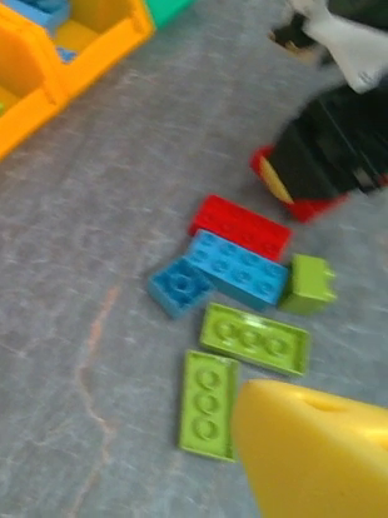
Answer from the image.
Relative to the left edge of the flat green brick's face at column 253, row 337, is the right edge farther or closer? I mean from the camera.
farther
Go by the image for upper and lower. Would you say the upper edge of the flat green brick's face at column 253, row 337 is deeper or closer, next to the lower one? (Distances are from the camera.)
deeper
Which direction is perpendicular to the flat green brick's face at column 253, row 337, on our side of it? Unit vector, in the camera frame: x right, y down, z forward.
[0.25, -0.40, -0.88]
